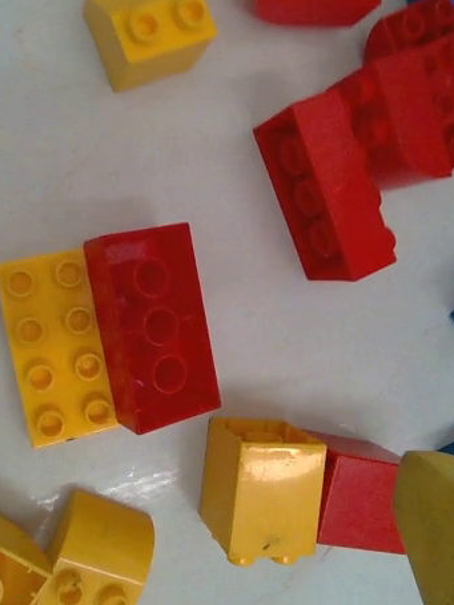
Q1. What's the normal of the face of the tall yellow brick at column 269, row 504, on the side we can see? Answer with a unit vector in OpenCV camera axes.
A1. (0.35, 0.06, -0.93)

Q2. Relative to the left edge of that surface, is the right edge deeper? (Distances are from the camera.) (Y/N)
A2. Y

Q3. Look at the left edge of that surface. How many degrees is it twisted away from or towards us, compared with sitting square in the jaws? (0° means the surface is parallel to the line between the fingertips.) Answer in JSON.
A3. {"direction": "towards", "degrees": 15}

